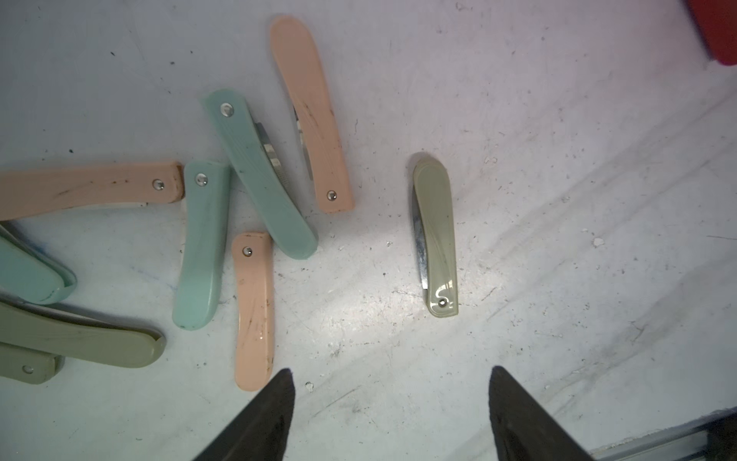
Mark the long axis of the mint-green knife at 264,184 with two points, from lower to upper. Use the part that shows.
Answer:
304,259 and 214,91
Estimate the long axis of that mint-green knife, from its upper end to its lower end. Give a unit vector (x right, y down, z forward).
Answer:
(0.44, 0.88, 0.19)
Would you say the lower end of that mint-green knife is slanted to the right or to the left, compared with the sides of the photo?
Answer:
To the right.
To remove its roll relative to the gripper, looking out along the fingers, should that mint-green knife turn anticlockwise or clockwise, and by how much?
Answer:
Turn it 26 degrees clockwise.
